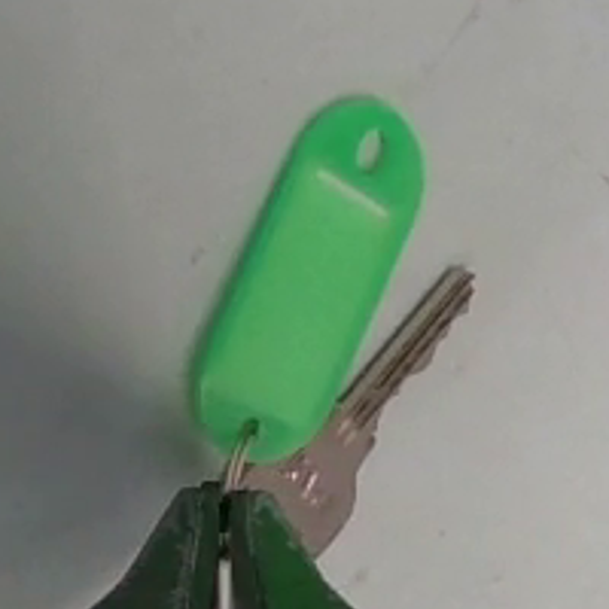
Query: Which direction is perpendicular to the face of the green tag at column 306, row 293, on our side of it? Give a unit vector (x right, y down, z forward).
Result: x=0.56, y=0.21, z=-0.80
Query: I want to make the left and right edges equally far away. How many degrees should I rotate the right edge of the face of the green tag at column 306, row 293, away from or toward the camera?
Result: turn it 35 degrees toward the camera
